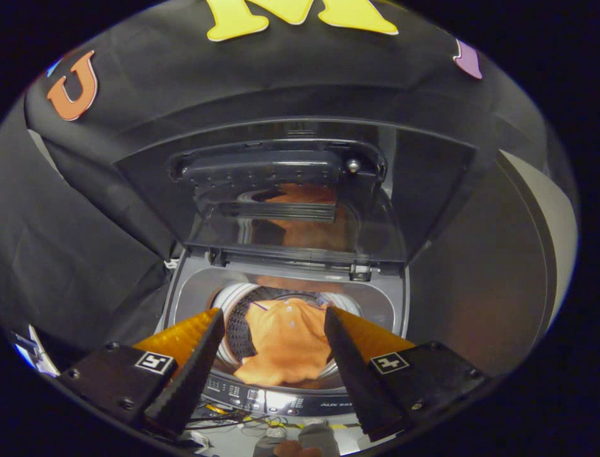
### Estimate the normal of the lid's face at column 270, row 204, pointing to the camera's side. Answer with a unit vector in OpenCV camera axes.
(-0.10, 0.79, -0.60)

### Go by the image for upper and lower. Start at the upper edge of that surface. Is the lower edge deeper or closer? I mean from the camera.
deeper

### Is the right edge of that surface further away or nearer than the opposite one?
nearer

